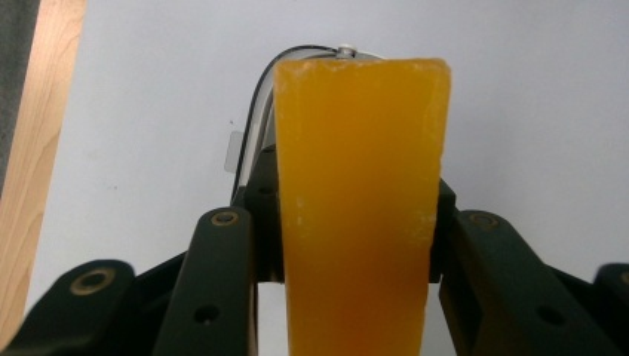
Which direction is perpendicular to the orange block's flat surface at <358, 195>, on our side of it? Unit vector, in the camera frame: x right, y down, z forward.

[0.01, 0.22, -0.97]

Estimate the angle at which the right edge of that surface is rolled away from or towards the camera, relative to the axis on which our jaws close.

0°

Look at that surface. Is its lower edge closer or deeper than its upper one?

deeper

